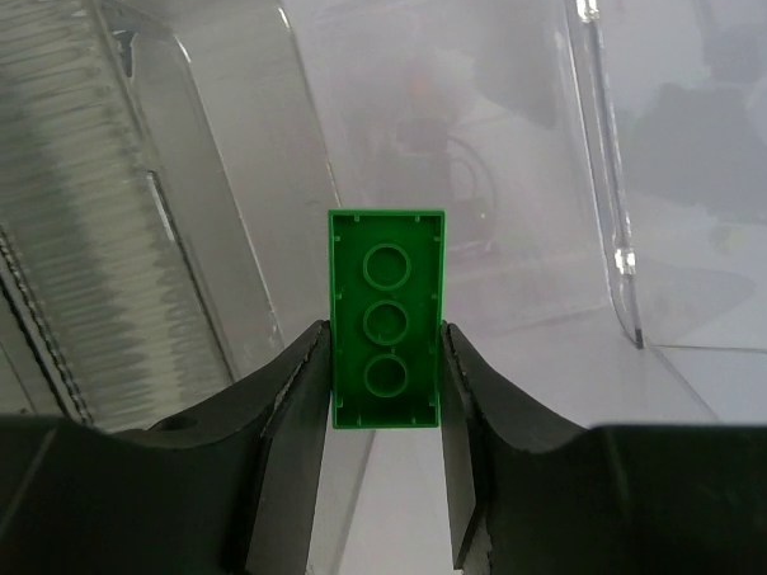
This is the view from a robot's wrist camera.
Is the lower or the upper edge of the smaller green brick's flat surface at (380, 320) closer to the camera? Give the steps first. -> Normal (right, down, forward): [0.08, 0.15, -0.99]
Result: upper
